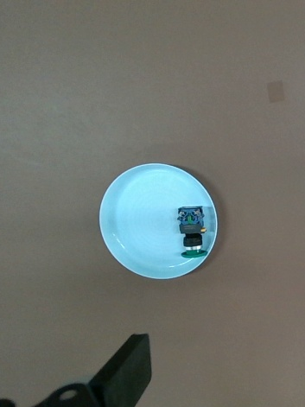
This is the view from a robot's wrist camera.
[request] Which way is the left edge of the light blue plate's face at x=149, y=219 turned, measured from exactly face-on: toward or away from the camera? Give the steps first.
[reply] Normal (right, down, forward): x=-0.34, y=0.16, z=-0.93
Result: away from the camera
